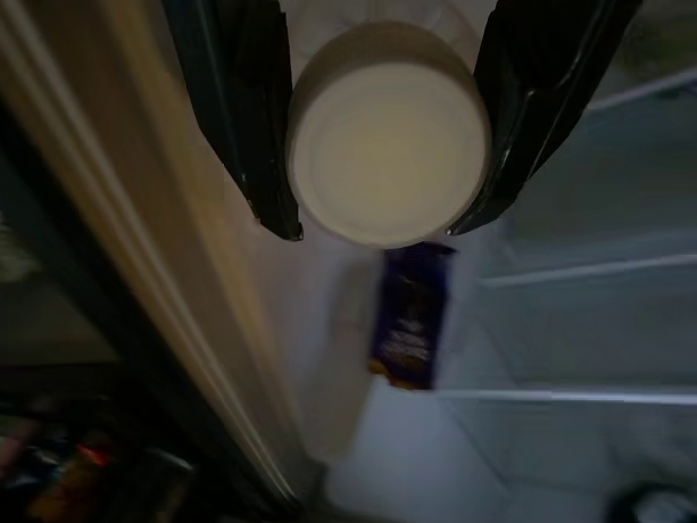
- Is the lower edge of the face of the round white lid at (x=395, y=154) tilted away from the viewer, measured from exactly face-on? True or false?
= true
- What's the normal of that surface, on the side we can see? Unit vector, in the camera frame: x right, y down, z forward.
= [0.02, 0.60, -0.80]
